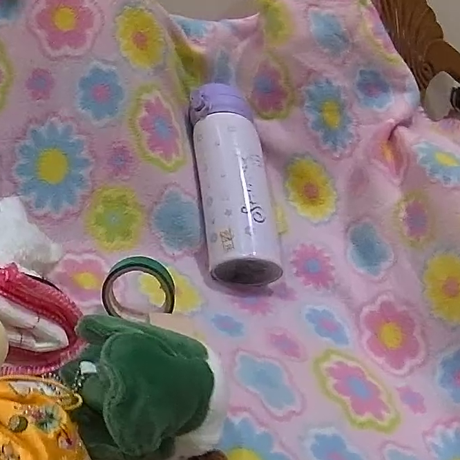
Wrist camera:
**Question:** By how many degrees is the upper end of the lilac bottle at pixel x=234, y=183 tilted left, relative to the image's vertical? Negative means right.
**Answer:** 10

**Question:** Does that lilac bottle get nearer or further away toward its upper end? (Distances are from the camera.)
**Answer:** further away

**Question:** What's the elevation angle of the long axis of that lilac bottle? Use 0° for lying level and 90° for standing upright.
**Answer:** 36 deg

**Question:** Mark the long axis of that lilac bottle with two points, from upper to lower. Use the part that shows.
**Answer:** x=212, y=83 and x=248, y=286

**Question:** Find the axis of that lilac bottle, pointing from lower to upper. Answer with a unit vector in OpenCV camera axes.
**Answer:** (-0.08, -0.89, 0.46)

